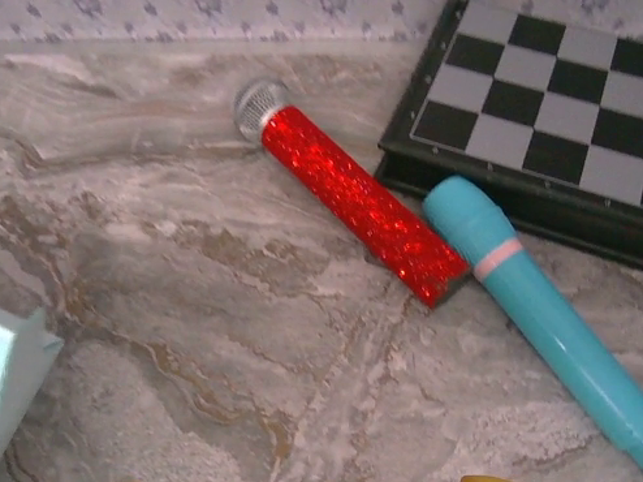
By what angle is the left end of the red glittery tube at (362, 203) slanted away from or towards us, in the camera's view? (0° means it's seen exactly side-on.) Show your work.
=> Ends: left (271, 115); right (451, 290)
Axis, right to left (right, down, forward): x=-0.65, y=-0.67, z=0.35
Result: away by 21 deg
